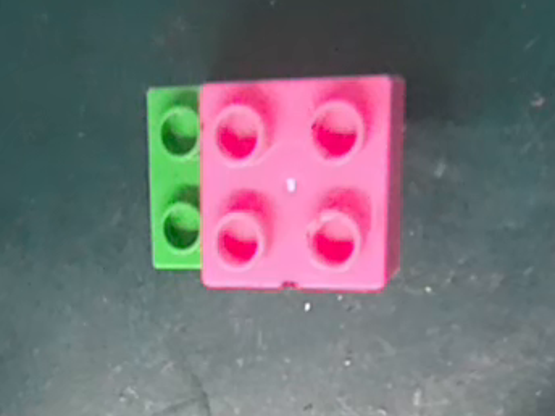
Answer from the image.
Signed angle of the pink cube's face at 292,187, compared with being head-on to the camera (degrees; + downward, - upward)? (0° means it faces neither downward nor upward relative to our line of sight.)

3

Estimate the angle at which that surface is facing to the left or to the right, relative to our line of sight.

left by 10 deg

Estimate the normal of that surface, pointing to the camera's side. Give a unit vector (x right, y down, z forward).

[-0.18, 0.07, -0.98]

